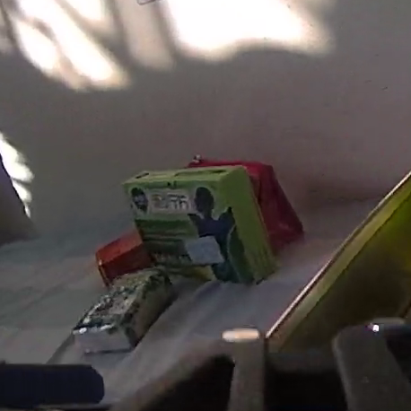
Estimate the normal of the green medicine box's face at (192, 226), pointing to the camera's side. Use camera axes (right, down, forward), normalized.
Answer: [-0.68, 0.39, -0.62]
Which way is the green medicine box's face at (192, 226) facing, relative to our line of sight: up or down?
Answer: down
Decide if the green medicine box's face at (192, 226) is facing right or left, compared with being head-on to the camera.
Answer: left
